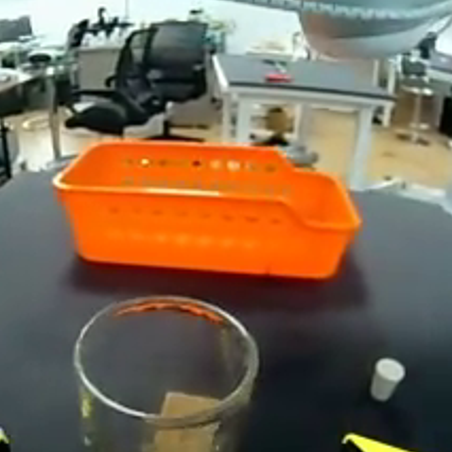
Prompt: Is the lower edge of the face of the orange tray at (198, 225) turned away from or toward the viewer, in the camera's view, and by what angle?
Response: 36° away.

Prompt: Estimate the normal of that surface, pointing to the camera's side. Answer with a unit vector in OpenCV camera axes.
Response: x=-0.06, y=0.58, z=-0.81

